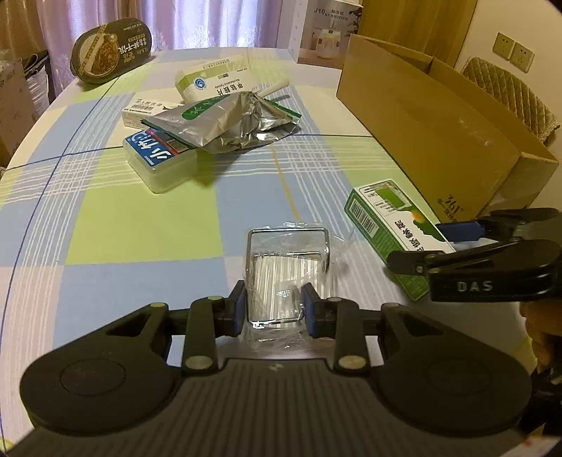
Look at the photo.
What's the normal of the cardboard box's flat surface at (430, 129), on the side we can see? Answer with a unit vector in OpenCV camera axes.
[-0.96, 0.18, -0.23]
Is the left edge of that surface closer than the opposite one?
no
